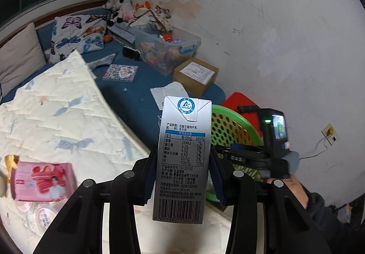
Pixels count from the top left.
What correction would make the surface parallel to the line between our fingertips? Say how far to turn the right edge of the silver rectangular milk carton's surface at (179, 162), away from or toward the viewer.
Turn it 1° toward the viewer
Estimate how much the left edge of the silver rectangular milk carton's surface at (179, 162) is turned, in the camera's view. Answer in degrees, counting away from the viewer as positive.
-1
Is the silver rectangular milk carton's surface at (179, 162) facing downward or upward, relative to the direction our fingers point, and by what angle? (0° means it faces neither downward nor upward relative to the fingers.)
34° up
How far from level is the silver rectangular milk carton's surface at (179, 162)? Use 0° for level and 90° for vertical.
25°
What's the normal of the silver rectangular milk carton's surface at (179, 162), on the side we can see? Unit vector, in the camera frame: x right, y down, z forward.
(0.04, -0.22, -0.98)
